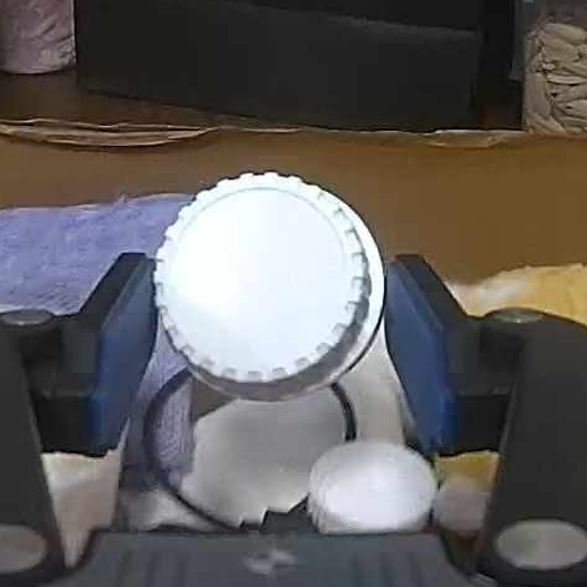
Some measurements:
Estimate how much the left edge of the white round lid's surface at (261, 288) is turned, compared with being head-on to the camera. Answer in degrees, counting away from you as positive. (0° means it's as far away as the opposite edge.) 6
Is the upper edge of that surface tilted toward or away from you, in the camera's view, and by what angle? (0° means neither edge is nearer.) Away from me by 16°.
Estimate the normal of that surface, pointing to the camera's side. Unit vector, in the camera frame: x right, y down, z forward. (-0.06, -0.27, -0.96)
